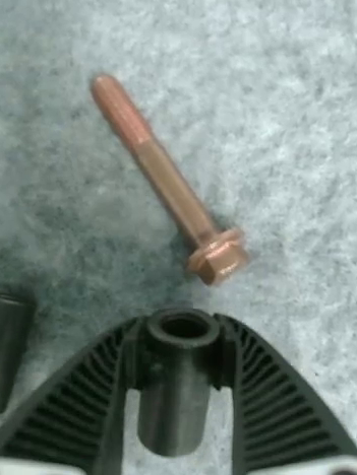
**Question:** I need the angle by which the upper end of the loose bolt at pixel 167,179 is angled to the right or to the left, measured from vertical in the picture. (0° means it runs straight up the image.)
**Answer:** left by 34°

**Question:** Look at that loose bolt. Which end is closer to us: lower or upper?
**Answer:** lower

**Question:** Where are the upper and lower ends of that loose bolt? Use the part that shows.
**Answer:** 97,75 and 230,274

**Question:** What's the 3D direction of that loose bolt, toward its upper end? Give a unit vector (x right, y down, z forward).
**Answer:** (-0.52, -0.81, 0.26)

